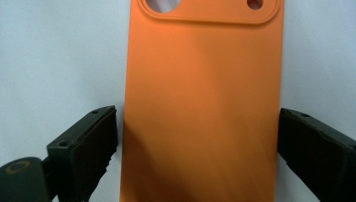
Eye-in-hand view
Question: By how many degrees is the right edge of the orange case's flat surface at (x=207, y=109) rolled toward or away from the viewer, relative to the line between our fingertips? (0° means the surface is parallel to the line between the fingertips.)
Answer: Toward by 1 degree

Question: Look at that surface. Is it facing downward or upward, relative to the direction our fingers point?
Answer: Up

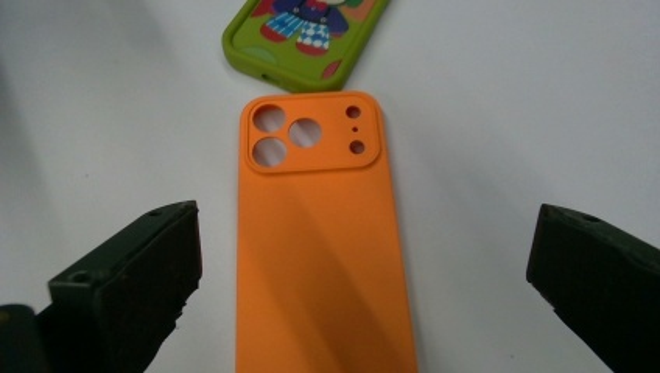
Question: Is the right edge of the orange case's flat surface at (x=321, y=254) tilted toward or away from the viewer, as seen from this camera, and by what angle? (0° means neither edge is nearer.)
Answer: Toward by 3 degrees

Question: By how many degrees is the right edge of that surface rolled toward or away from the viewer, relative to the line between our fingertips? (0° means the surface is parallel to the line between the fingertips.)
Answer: Toward by 2 degrees

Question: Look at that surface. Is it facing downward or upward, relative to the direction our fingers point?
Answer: Up

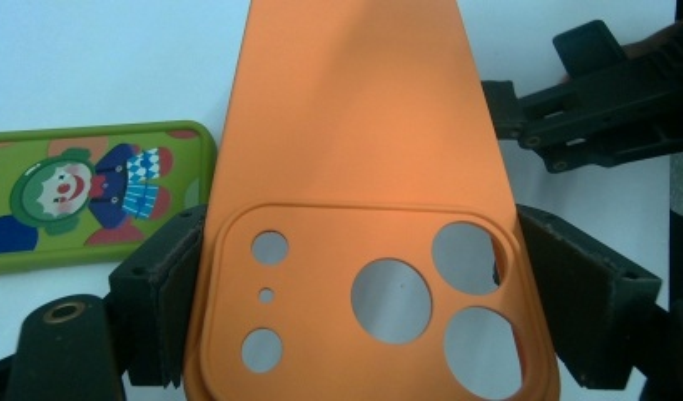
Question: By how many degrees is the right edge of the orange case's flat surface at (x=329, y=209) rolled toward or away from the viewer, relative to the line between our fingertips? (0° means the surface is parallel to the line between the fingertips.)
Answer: Away by 1 degree

